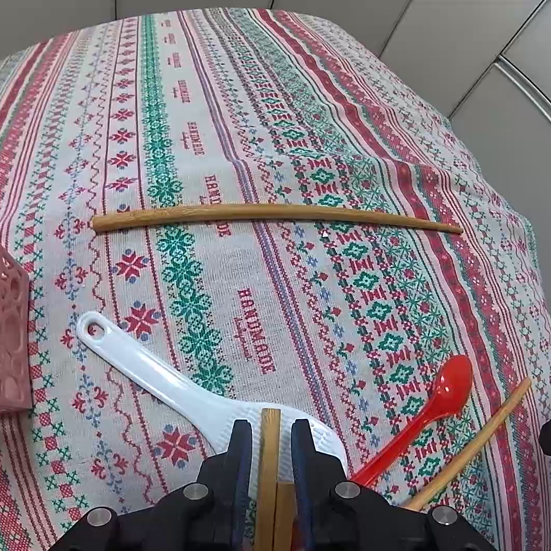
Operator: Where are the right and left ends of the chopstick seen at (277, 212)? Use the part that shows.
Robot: (462, 231) and (92, 225)
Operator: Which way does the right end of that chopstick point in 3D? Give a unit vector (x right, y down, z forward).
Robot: x=0.96, y=-0.04, z=0.27
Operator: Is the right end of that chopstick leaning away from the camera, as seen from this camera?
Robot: yes
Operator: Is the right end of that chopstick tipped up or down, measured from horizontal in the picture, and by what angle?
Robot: 1° down
